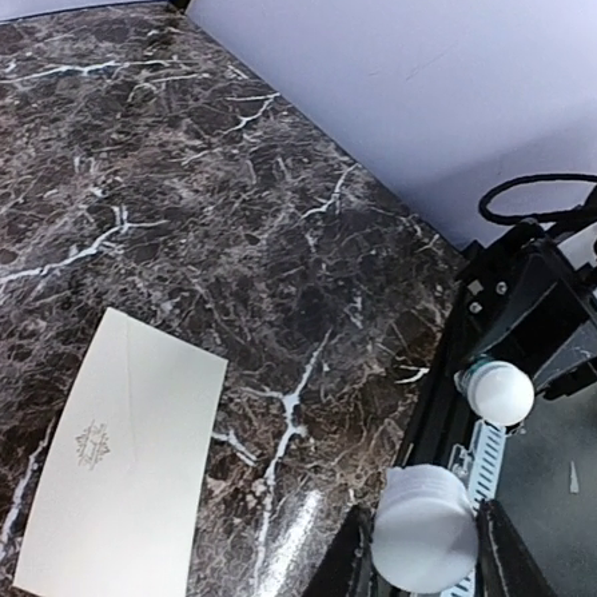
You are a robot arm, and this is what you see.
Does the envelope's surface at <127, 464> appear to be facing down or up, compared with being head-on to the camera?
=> up
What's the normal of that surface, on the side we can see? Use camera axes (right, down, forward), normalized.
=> (0.45, -0.54, -0.71)
